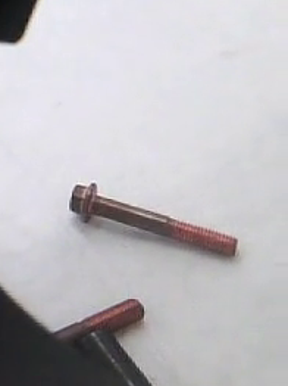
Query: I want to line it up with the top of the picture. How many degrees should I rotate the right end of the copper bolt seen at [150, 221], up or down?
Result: Turn it up by 17 degrees.
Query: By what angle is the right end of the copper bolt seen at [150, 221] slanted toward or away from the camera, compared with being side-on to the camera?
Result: Toward by 6 degrees.
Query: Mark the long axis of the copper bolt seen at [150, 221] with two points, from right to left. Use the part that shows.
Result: [236, 248] and [71, 197]
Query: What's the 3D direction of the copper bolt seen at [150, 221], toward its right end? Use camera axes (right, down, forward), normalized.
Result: x=0.96, y=0.25, z=-0.12
